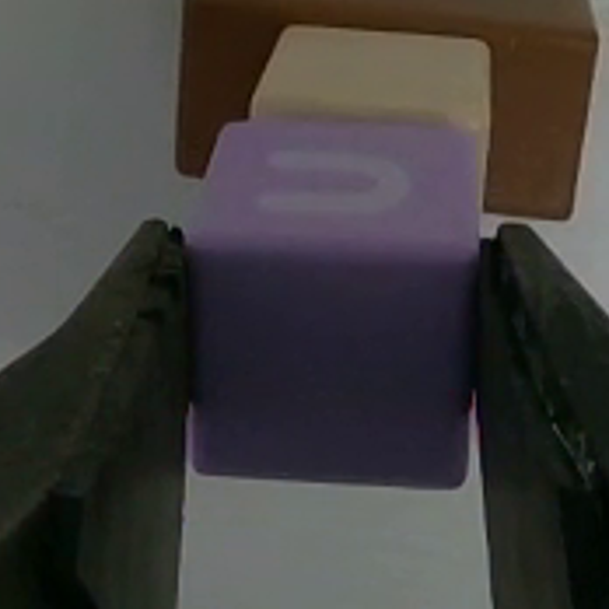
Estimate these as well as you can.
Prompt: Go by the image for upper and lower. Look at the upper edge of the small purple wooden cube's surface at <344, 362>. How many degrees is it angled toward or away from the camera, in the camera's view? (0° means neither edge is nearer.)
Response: 35° toward

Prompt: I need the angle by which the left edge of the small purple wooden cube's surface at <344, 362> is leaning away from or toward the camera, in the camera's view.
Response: 6° away

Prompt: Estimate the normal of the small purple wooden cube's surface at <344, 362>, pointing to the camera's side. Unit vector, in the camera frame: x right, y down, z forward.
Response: x=-0.11, y=0.55, z=-0.83

